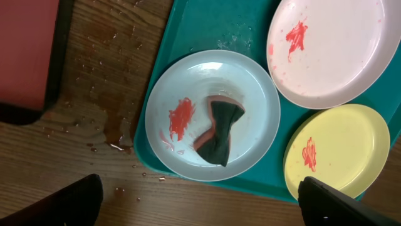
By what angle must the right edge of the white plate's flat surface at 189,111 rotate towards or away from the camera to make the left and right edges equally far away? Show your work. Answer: Normal (right, down, forward): (0.13, 0.28, -0.95)
Result: Turn it 5 degrees towards the camera
